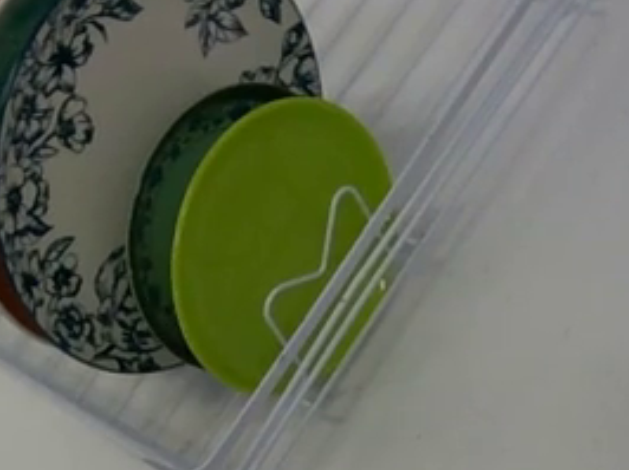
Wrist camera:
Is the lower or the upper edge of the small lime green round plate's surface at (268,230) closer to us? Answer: The upper edge
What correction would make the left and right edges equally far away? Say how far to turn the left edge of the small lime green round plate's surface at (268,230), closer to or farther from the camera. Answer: Turn it 39° farther from the camera
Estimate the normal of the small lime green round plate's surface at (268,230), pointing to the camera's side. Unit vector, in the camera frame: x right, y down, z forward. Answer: [0.66, 0.15, -0.73]
